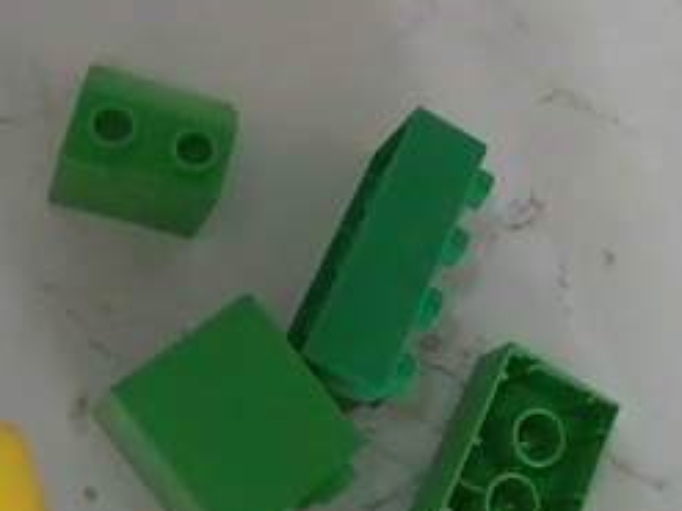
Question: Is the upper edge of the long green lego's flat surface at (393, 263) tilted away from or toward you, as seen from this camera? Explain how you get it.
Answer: Normal (right, down, forward): (0.27, -0.27, -0.92)
Result: away

